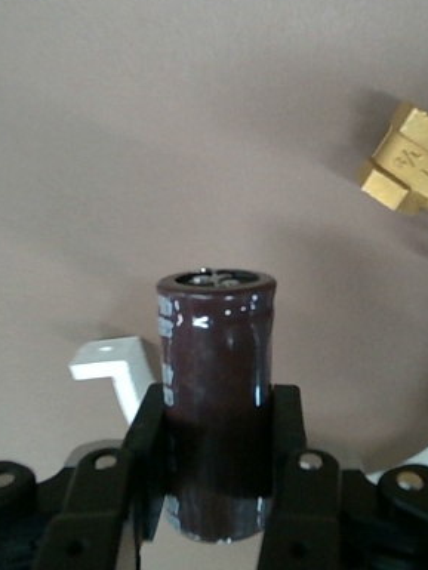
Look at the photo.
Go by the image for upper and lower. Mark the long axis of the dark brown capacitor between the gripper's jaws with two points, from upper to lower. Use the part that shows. 214,270 and 220,541
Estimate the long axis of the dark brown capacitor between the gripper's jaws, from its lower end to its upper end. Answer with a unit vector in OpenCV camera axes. (-0.02, -0.98, -0.18)
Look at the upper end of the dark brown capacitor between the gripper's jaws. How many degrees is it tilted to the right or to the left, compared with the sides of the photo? 1° to the left.
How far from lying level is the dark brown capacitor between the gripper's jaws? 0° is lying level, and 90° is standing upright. 13°.
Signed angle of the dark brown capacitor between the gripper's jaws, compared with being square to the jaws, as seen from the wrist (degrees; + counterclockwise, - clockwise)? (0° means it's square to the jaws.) 0
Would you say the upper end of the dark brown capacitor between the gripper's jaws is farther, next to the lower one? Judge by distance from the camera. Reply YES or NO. NO
